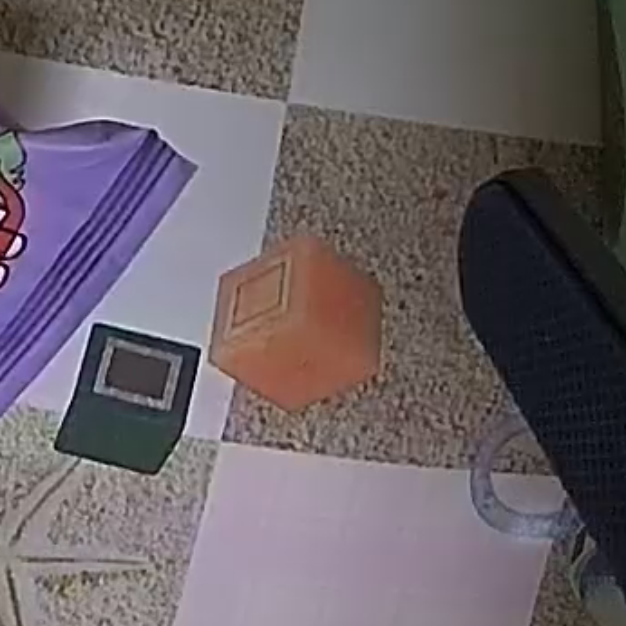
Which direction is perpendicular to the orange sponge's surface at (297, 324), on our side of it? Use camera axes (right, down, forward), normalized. (0.16, 0.06, -0.99)
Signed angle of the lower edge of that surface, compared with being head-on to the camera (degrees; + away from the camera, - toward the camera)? 4
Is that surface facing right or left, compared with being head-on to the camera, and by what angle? 8° right
